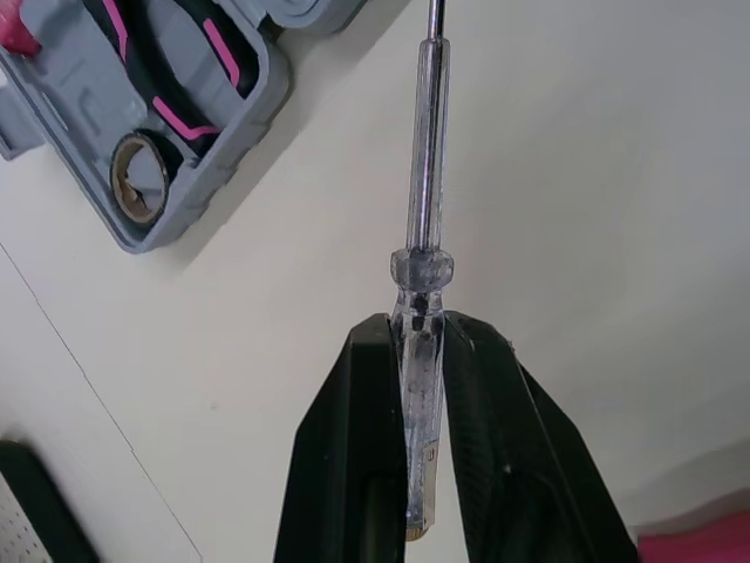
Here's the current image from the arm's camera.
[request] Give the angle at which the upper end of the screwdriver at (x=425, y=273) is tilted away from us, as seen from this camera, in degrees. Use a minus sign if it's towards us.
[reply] -9
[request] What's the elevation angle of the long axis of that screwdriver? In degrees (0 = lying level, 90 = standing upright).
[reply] 6°.
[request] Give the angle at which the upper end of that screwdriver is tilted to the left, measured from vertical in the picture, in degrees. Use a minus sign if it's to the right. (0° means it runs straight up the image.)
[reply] -1
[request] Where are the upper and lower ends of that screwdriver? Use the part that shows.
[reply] (x=429, y=0) and (x=420, y=541)
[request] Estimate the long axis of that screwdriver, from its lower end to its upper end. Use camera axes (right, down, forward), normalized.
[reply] [0.00, -0.99, -0.13]
